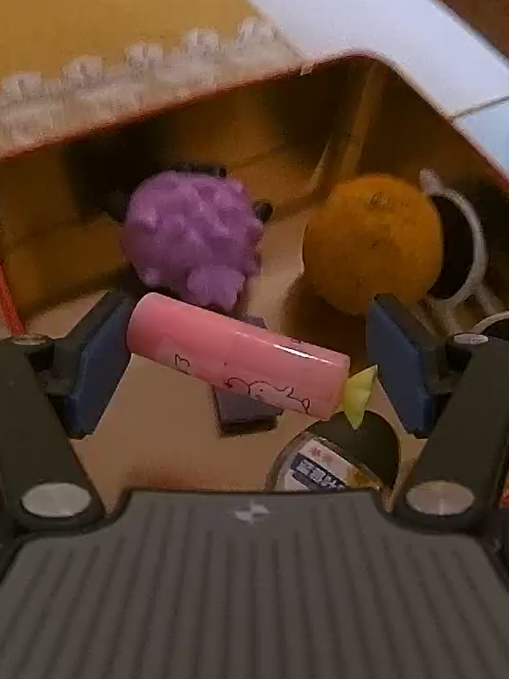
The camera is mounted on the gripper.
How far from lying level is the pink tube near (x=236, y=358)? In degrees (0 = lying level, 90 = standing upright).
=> 7 deg.
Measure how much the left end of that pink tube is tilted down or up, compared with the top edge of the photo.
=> 19 deg up.
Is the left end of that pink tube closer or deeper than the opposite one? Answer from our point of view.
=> Deeper.
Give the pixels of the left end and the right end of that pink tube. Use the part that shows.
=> (x=130, y=319) and (x=343, y=394)
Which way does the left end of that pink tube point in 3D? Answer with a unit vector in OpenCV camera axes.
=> [-0.93, -0.32, 0.17]
